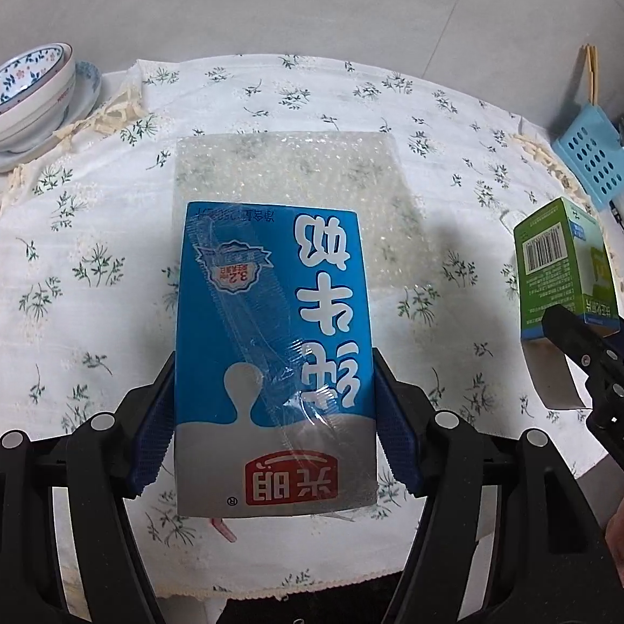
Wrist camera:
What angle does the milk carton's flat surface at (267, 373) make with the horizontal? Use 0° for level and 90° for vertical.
3°
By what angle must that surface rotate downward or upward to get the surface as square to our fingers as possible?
turn it 35° downward
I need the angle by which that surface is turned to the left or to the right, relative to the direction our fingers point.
7° to the right
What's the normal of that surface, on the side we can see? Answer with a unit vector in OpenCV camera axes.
(0.23, -0.24, -0.94)
